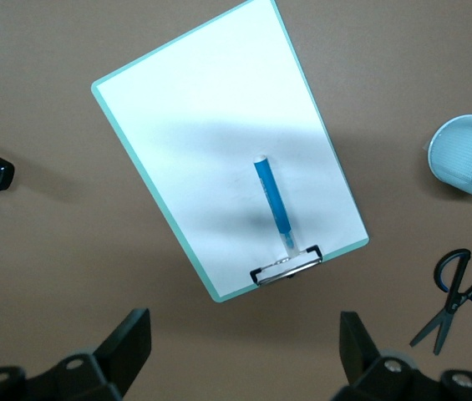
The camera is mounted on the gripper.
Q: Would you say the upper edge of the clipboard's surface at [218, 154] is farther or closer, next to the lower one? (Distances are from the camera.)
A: Closer.
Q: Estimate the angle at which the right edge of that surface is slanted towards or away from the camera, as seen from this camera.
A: 10 degrees towards the camera.
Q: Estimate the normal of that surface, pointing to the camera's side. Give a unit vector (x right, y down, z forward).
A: x=-0.12, y=0.28, z=-0.95
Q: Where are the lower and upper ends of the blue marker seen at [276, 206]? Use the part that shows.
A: [294, 256] and [259, 156]
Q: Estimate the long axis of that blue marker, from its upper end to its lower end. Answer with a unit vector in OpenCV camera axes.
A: x=0.35, y=0.90, z=0.27
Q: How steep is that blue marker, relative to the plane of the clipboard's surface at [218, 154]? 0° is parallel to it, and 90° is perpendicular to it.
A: 3 degrees.
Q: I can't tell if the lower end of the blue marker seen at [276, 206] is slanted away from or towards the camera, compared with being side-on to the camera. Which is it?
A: Away from the camera.
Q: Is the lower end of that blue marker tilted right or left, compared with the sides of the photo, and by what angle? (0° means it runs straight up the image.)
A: 19 degrees right.
